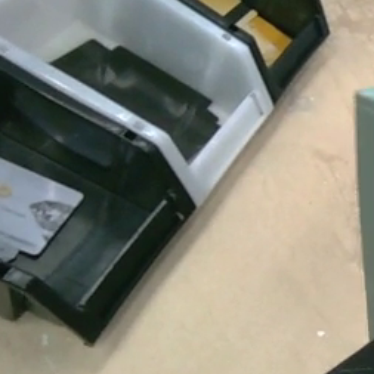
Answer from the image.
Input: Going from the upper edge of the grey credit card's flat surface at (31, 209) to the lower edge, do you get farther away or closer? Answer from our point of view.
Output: Closer.
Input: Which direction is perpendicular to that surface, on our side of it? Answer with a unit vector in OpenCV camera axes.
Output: (0.14, -0.47, -0.87)
